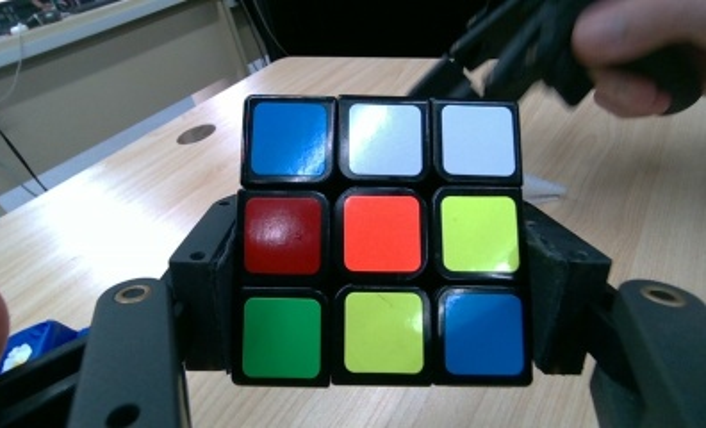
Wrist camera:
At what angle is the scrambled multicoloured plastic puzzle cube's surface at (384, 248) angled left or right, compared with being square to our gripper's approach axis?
2° left.
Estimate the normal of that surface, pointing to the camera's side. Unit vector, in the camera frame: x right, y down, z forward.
x=0.04, y=-0.16, z=-0.99
